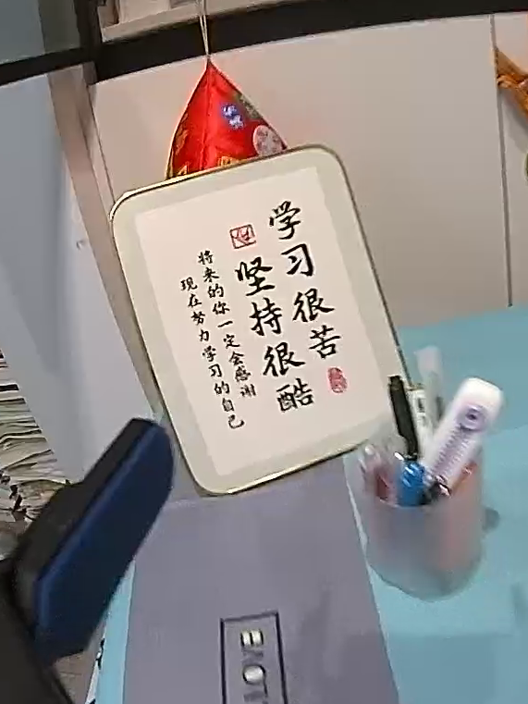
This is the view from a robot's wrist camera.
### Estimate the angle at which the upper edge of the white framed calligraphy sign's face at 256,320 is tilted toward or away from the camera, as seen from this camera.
1 degree toward the camera

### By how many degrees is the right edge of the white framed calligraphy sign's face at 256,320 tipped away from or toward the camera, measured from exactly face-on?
6 degrees away from the camera

